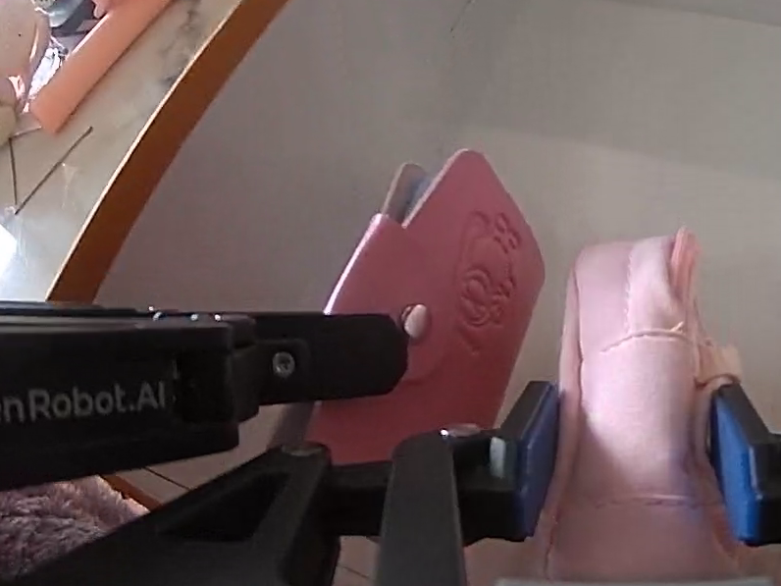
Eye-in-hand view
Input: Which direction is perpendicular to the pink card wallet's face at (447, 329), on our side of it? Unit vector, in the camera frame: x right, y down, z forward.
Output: (0.72, 0.04, -0.69)
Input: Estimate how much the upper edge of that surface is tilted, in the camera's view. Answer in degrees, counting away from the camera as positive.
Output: -5
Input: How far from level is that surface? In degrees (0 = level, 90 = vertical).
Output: 72°
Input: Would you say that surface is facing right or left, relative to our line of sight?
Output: Right
